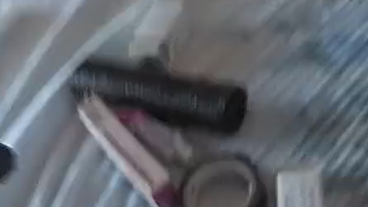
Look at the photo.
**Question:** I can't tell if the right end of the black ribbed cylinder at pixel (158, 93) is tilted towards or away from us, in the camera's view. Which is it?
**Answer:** Towards us.

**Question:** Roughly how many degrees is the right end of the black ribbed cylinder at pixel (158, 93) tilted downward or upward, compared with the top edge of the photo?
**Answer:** 17° downward.

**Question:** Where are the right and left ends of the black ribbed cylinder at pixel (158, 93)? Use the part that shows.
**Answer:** (245, 118) and (72, 67)

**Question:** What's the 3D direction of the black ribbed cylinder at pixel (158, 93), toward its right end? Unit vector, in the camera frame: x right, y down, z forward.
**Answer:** (0.81, 0.24, -0.53)

